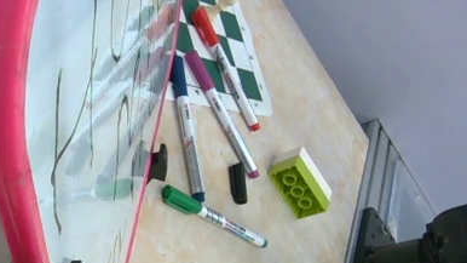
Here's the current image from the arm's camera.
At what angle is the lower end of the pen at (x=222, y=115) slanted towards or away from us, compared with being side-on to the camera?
away by 6°
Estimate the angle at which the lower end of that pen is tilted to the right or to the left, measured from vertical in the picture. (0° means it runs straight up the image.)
right by 28°
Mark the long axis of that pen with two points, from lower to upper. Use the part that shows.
(x=255, y=178) and (x=189, y=52)
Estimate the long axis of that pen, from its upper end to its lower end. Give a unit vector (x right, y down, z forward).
x=0.46, y=0.88, z=0.13
